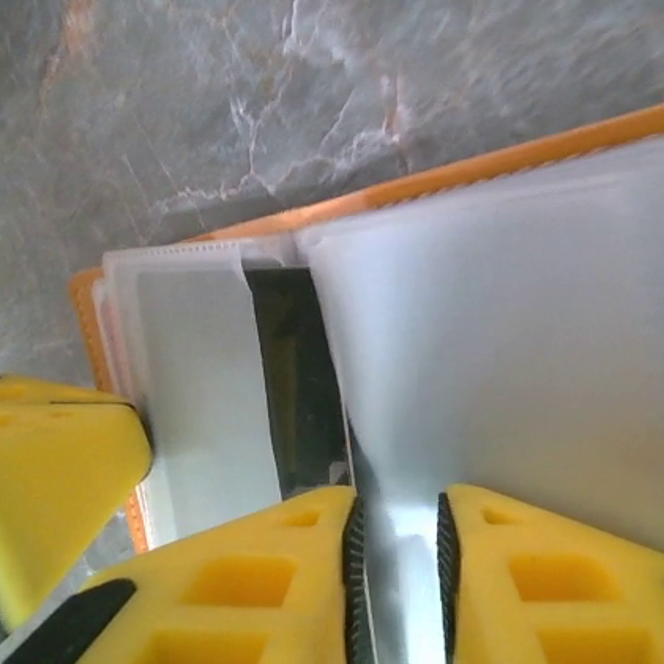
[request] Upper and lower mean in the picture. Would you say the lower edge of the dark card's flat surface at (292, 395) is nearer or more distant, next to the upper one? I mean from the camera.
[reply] more distant
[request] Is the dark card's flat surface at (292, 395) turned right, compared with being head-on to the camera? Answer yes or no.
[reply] no
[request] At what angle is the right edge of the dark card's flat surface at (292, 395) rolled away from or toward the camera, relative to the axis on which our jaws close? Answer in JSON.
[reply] {"direction": "toward", "degrees": 20}
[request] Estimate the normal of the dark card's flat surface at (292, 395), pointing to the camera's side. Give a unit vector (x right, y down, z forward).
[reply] [-0.44, 0.25, -0.86]
